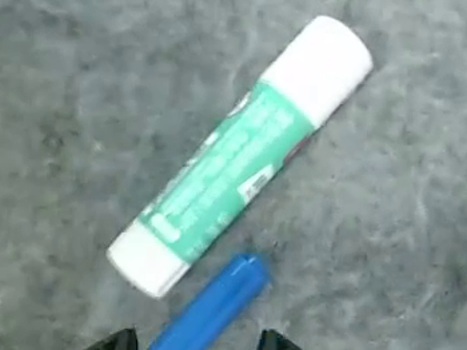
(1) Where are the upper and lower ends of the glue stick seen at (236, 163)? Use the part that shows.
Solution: (352, 31) and (130, 283)
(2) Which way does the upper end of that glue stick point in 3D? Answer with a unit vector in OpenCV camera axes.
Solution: (0.66, -0.74, 0.11)
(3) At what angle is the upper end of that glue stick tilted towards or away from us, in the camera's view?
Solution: 8° away
